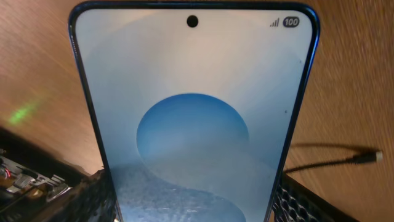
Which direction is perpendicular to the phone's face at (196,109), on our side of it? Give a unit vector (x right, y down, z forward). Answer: (-0.03, 0.41, -0.91)
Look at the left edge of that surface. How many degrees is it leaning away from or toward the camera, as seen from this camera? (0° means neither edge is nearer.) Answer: 2° away
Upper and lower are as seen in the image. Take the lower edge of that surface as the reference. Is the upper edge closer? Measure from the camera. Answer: Yes
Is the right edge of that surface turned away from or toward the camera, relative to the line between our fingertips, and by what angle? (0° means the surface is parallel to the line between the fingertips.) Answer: 1° toward
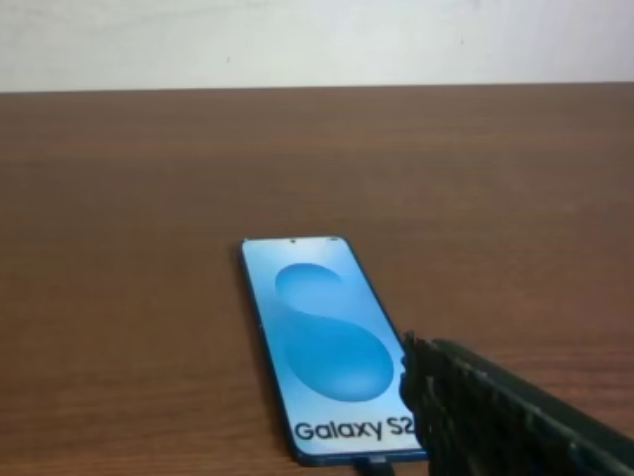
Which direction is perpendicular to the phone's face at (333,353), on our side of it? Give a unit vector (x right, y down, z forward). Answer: (0.14, -0.79, -0.60)
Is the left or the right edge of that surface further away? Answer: Right
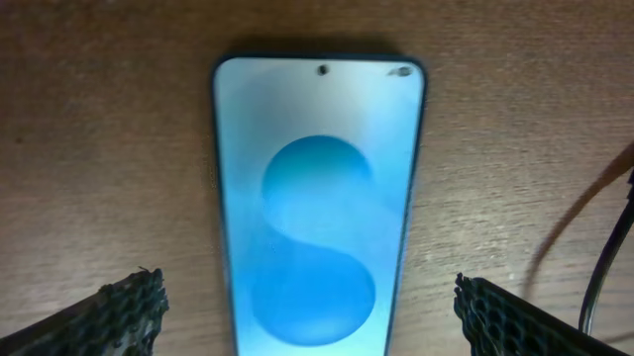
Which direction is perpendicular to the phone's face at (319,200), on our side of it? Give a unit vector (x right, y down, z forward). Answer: (0.09, 0.34, -0.93)
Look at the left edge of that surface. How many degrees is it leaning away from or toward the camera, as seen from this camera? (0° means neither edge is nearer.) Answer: 6° toward
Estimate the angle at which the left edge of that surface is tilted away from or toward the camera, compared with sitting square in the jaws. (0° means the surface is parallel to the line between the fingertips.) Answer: 6° toward
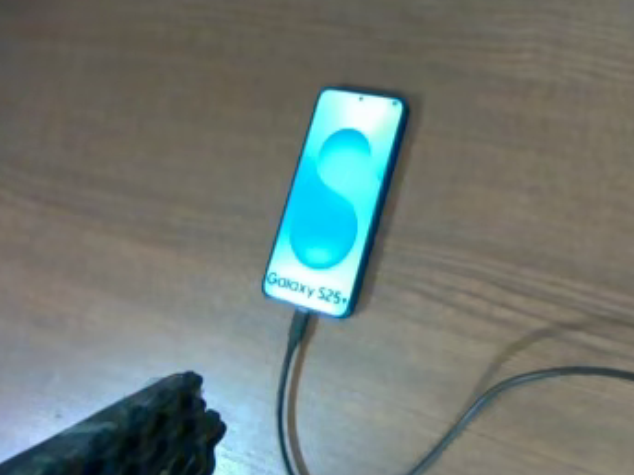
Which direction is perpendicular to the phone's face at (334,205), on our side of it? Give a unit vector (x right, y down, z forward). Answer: (-0.57, -0.15, -0.81)
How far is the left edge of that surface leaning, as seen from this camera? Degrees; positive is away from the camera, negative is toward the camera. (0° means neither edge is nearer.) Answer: 34
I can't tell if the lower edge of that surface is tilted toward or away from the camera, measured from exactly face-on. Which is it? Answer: Toward
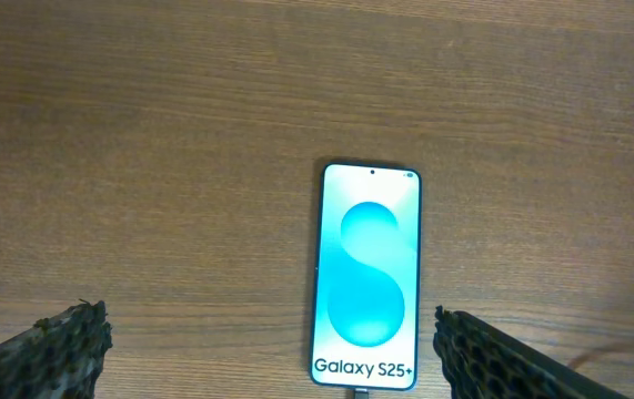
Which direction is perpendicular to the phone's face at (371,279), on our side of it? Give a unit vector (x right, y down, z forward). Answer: (0.14, -0.16, -0.98)
